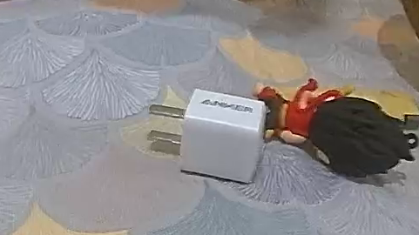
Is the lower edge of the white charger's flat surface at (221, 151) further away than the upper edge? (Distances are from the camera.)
Yes
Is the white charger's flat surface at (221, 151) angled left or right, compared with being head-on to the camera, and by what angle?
10 deg left
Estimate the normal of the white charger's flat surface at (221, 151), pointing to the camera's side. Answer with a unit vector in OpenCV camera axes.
[-0.16, 0.48, -0.86]
